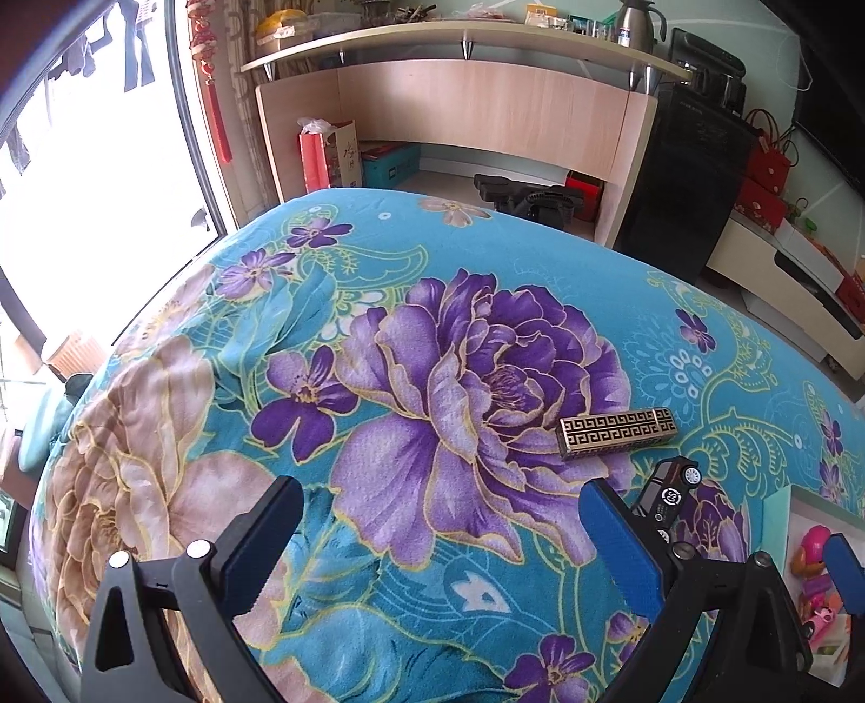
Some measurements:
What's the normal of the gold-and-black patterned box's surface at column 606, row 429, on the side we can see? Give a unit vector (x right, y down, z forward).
x=-0.04, y=-0.62, z=-0.78
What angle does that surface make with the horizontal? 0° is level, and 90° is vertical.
4°
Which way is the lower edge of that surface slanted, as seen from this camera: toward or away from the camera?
toward
